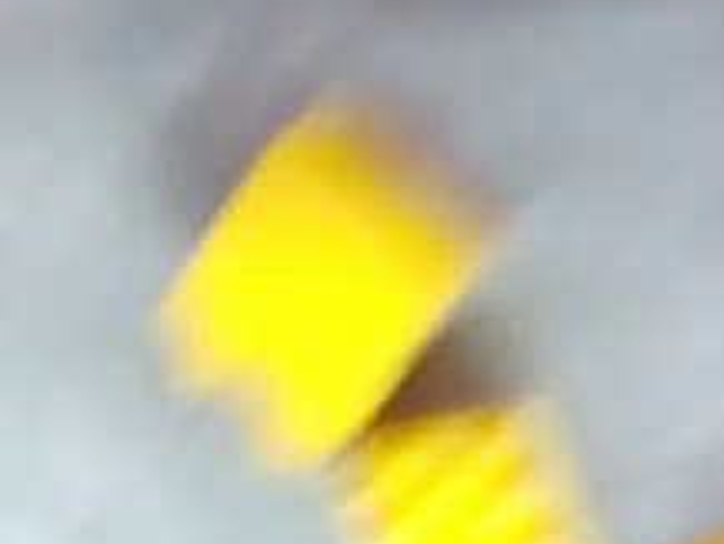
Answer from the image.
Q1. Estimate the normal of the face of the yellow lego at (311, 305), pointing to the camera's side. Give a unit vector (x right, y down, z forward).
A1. (-0.25, 0.11, -0.96)

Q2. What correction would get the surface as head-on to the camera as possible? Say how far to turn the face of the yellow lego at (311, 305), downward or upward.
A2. Turn it 8° up

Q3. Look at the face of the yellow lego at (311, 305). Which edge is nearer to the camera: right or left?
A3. Right

